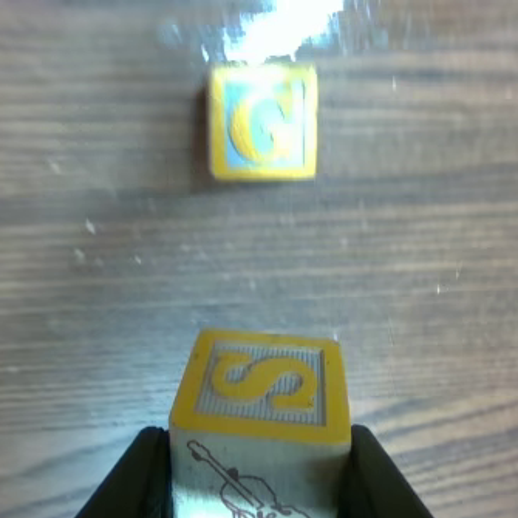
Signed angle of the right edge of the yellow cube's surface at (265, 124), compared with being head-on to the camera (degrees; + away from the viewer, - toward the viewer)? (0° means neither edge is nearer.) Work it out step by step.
Normal (right, down, forward): x=0.13, y=0.24, z=-0.96
Result: 8

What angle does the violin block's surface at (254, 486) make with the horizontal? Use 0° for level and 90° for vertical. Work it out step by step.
Normal (right, down, forward): x=-0.05, y=0.34, z=-0.94
Up: x=0.12, y=0.25, z=-0.96
Result: 11°

